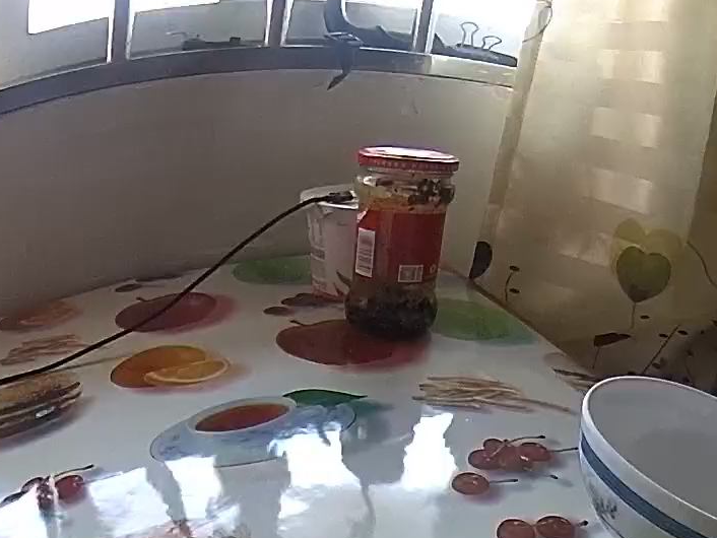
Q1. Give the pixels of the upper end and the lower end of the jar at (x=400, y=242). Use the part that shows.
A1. (x=410, y=147) and (x=391, y=339)

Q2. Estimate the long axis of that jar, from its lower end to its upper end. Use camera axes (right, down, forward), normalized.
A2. (0.04, -0.96, -0.28)

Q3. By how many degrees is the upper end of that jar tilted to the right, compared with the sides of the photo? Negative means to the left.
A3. 6

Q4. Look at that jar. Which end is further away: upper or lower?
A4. The lower end

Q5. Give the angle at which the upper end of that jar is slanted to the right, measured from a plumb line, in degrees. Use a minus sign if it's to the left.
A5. -1

